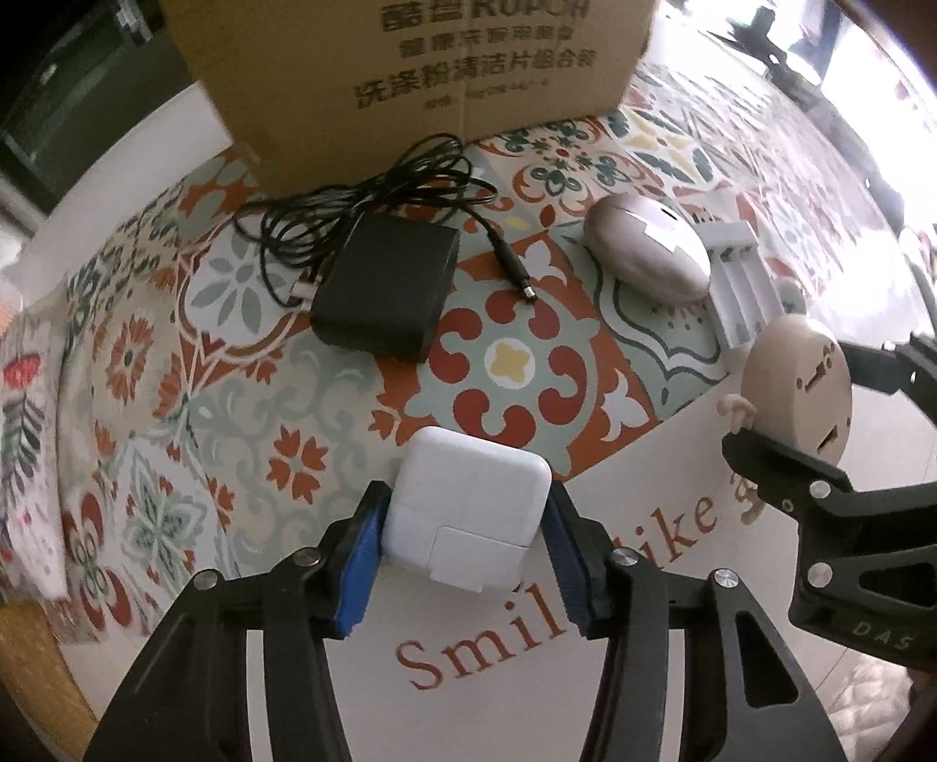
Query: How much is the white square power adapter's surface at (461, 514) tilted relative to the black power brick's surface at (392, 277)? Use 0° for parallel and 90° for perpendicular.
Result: 11°.
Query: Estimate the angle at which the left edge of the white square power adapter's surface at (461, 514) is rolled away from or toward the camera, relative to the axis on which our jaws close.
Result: Away from the camera by 2°.
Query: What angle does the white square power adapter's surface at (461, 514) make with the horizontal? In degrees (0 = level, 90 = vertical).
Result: 2°.
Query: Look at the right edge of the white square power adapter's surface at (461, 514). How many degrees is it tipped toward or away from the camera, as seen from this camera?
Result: Toward the camera by 2°.
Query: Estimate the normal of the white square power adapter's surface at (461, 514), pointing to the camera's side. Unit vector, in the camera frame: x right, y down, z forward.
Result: x=-0.01, y=-0.28, z=-0.96
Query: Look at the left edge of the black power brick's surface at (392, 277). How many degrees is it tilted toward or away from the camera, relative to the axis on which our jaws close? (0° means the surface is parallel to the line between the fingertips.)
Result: Toward the camera by 9°.
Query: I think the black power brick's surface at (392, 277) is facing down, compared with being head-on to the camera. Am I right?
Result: No.
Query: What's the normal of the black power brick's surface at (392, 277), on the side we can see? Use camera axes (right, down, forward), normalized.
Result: x=0.18, y=-0.23, z=-0.96
